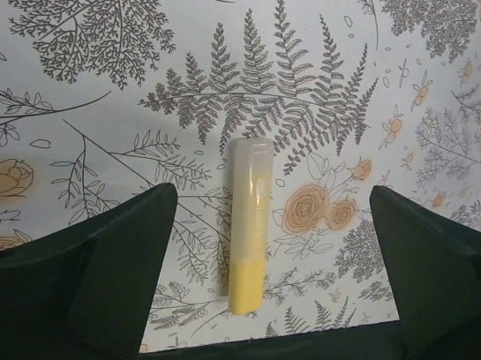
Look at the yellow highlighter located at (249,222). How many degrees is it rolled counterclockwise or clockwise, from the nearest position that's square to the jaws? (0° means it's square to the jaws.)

Clockwise by 4 degrees.

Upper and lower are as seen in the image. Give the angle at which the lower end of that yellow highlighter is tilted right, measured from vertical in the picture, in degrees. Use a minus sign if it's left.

-2

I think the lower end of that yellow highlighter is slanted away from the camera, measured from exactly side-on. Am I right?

Yes.

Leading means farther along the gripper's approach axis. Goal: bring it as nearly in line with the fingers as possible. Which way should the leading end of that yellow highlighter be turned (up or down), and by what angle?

Turn it down by 58 degrees.

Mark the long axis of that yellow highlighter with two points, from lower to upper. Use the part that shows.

(245,314) and (252,137)

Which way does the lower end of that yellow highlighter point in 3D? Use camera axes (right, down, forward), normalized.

[-0.02, 0.92, 0.39]

